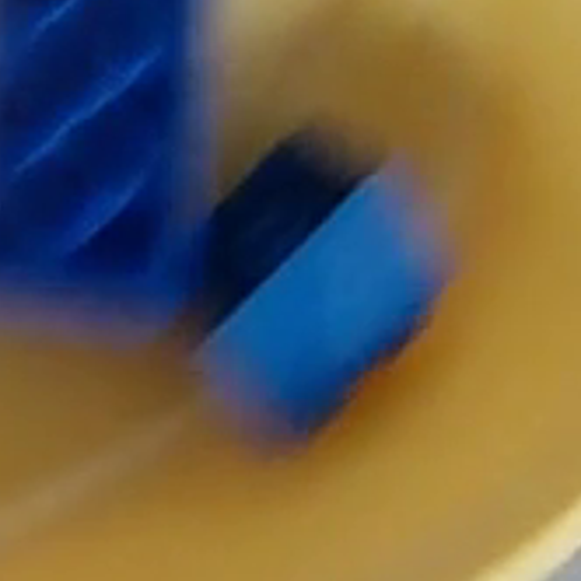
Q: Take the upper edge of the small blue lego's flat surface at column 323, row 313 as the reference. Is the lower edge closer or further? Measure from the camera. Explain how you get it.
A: Normal (right, down, forward): x=0.34, y=0.25, z=-0.91
Result: further
